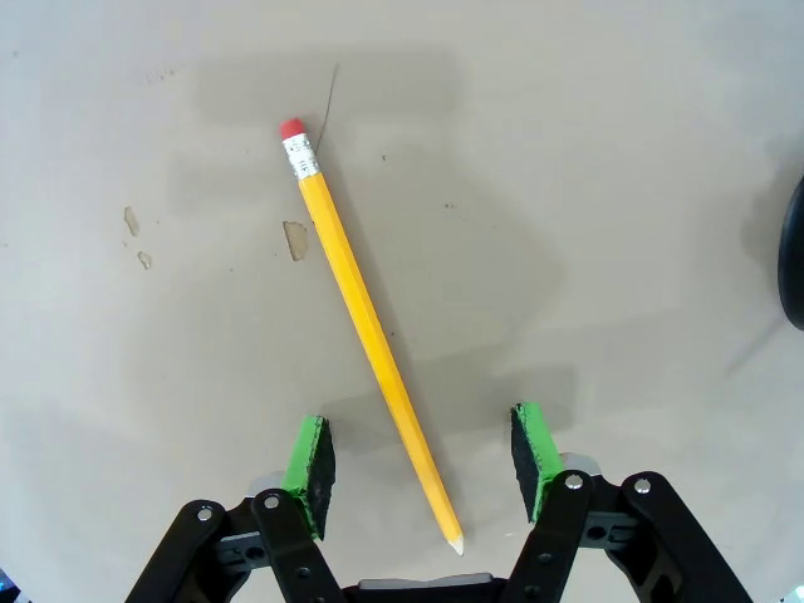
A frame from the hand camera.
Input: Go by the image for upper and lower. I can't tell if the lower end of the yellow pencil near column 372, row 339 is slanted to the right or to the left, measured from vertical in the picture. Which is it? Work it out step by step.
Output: Ends: lower column 461, row 554; upper column 289, row 120
Result: To the right
